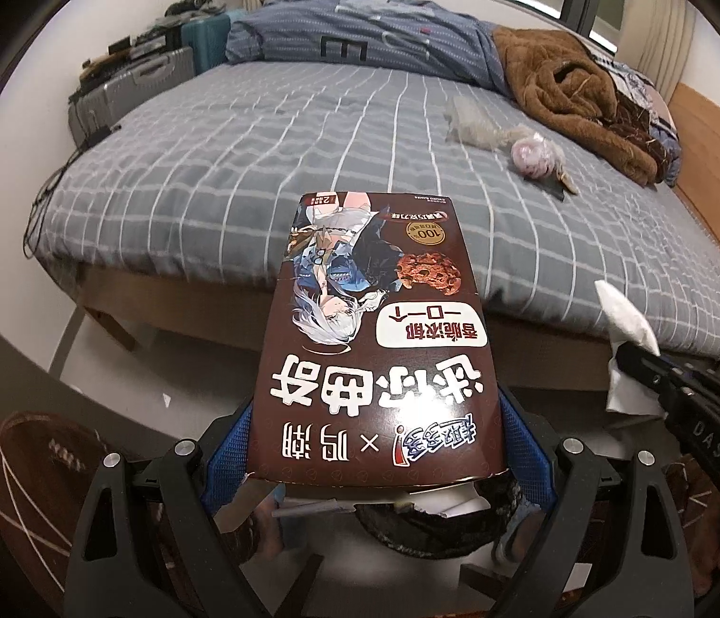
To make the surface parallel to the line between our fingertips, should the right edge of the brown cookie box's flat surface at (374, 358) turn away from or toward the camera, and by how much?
turn it 2 degrees toward the camera

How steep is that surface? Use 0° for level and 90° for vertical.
6 degrees

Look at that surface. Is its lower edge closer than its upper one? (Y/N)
Y

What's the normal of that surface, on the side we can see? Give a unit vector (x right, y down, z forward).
(-0.01, -0.56, -0.83)

